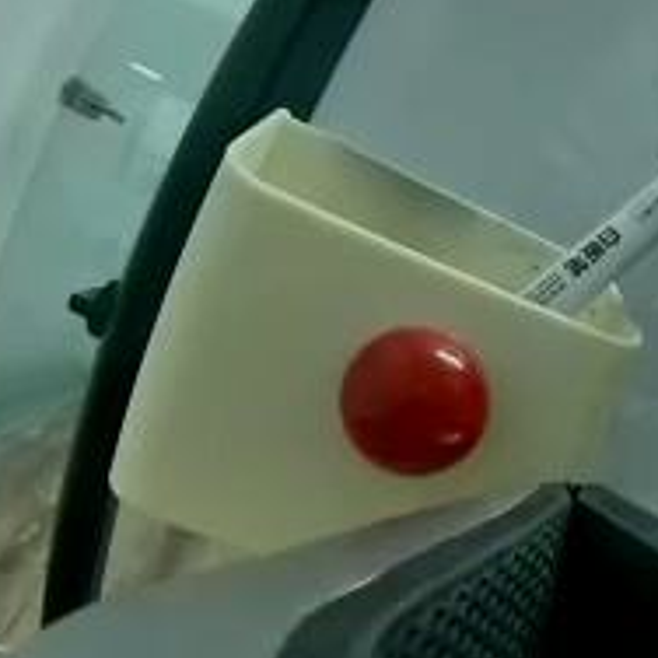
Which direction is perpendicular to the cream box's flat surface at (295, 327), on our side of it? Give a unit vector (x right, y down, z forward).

(-0.04, 0.24, -0.97)

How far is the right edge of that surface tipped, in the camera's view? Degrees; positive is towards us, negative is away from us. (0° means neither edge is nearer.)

6

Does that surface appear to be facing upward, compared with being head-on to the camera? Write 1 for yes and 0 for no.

0

